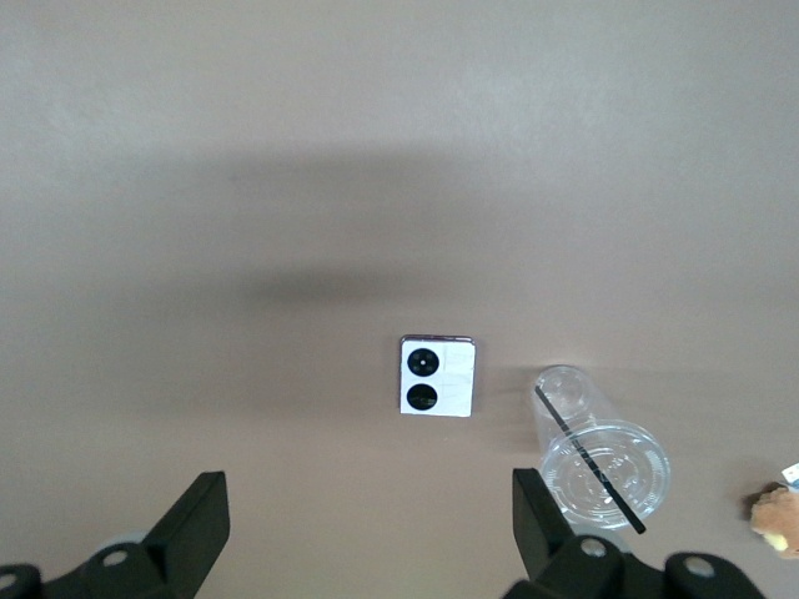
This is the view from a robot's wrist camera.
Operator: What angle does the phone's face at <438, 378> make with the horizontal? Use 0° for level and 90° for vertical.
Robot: 3°
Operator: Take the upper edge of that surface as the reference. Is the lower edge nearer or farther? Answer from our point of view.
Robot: Farther
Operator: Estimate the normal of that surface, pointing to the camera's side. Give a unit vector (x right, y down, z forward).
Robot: x=-0.05, y=0.27, z=-0.96
